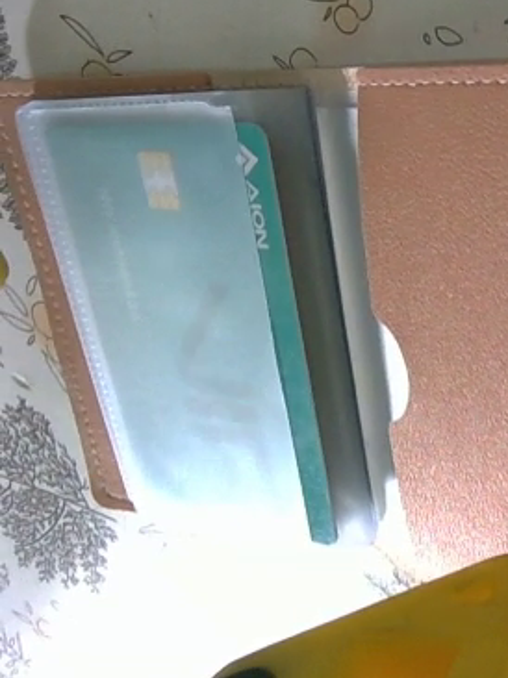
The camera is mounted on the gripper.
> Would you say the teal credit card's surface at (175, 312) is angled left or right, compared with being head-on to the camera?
Left
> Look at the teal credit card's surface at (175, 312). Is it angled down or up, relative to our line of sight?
Down
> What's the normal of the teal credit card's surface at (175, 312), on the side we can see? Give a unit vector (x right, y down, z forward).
x=-0.69, y=0.35, z=-0.64
